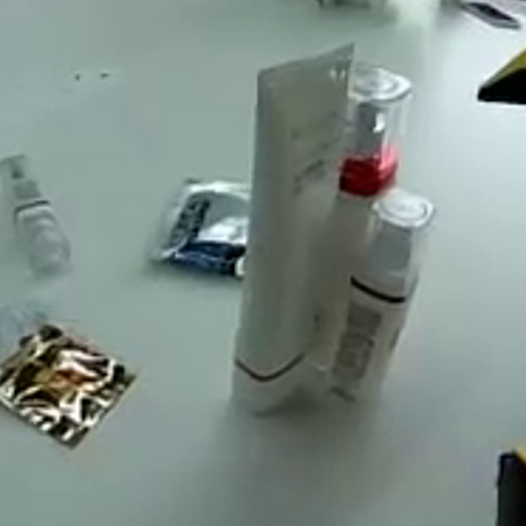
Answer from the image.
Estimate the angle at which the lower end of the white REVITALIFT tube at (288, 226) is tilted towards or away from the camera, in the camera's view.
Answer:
Away by 36°.
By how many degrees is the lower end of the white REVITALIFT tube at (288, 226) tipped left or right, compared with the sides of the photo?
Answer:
Left by 7°.
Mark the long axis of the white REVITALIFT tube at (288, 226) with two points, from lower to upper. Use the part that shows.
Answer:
(261, 410) and (304, 41)
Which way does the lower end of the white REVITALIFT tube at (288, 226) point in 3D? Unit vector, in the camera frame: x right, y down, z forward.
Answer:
[-0.08, 0.80, 0.59]
